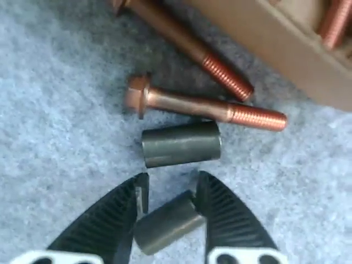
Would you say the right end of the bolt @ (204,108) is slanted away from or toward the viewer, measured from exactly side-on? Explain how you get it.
Ends: right (287,123); left (125,93)
Axis, left to right (right, down, forward): x=0.98, y=0.17, z=0.12
Result: Away from the viewer.
